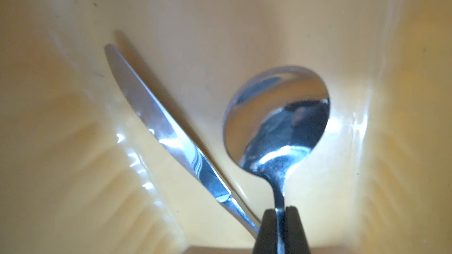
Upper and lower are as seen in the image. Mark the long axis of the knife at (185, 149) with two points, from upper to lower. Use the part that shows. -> (98, 48) and (257, 233)
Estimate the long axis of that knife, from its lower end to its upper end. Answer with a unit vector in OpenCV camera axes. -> x=-0.56, y=-0.76, z=-0.33
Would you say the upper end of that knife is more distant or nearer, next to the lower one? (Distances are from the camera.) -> Nearer.
